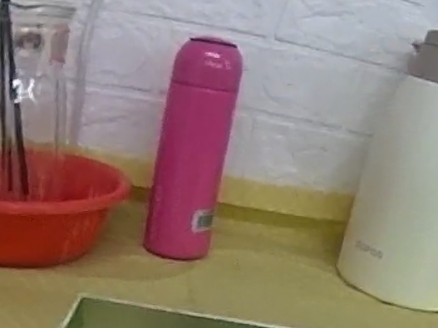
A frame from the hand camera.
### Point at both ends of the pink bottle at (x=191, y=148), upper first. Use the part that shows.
(x=213, y=37) and (x=174, y=260)

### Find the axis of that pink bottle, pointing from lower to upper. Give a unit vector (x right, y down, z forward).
[0.17, -0.97, -0.17]

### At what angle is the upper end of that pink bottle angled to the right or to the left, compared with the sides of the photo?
10 degrees to the right.

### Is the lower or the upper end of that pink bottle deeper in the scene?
The lower end.

